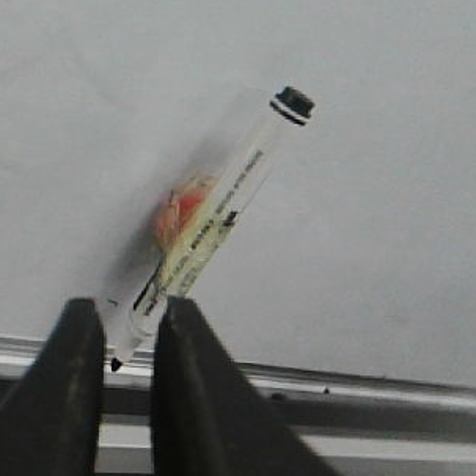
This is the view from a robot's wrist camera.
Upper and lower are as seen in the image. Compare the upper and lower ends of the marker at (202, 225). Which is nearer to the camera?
upper
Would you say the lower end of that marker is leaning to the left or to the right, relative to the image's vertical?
left
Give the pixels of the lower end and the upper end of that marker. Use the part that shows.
(106, 366) and (295, 88)
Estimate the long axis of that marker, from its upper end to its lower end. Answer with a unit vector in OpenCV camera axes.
x=-0.55, y=0.78, z=0.31
